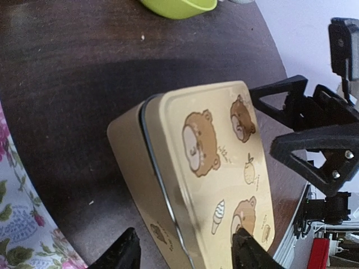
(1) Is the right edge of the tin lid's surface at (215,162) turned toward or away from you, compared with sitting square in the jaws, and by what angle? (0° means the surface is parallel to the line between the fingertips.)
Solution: away from me by 45°
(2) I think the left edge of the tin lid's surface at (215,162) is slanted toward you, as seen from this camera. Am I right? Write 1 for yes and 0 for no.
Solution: 1
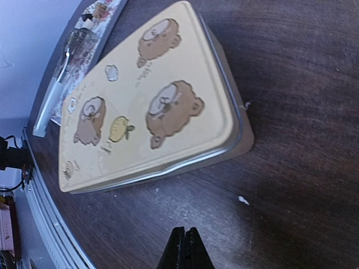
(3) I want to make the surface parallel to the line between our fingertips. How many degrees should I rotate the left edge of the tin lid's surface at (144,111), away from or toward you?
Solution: turn it toward me by 32°
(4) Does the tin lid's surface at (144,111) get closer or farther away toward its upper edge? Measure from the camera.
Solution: farther away
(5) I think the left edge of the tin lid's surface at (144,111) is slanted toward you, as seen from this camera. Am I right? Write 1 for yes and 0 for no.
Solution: 0
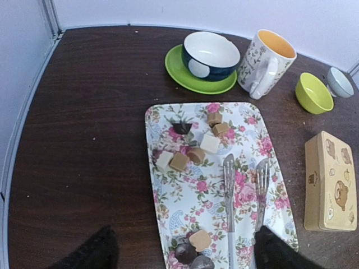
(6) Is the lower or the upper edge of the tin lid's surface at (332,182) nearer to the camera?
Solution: the lower edge
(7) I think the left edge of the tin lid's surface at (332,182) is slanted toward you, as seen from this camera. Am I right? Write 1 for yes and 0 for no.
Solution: 1
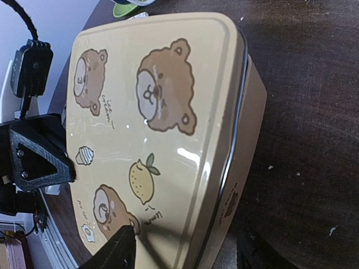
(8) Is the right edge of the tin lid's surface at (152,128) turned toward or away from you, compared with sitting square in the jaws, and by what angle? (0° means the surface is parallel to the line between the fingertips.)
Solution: toward me by 29°
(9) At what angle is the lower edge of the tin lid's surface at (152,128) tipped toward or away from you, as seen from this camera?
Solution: away from me by 4°
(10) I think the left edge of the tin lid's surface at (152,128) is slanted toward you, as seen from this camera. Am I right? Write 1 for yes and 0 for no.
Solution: 0
